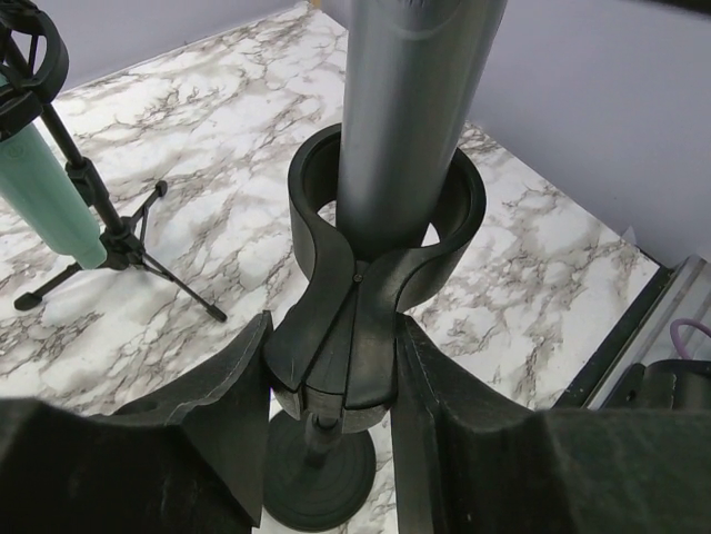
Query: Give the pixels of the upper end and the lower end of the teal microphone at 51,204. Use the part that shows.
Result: 1,132 and 94,268
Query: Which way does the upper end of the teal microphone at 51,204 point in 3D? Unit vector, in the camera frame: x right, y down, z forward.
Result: (0.19, -0.48, -0.86)
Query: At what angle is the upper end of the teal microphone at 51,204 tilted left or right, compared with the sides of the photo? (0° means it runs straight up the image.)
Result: 35° left
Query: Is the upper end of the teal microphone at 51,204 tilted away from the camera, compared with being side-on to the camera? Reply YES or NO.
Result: NO
